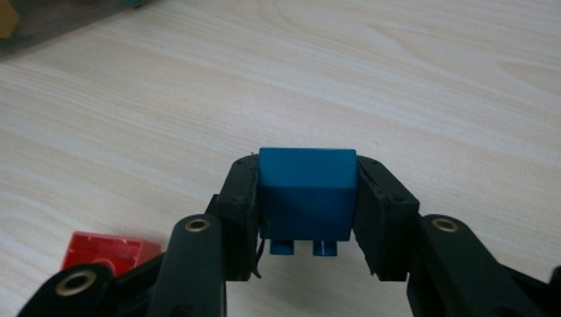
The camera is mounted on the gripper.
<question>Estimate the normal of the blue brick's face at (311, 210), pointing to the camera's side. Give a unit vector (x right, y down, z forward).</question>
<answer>x=-0.02, y=0.37, z=-0.93</answer>
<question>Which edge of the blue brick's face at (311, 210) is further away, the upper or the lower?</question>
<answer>Lower</answer>
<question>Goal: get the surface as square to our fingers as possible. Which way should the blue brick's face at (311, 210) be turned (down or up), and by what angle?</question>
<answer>Turn it 4 deg up</answer>
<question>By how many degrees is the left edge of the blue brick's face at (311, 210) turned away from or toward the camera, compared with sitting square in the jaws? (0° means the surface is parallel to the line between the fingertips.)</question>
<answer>1 deg away</answer>
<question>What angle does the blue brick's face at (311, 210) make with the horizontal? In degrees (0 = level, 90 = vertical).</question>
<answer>44 deg</answer>
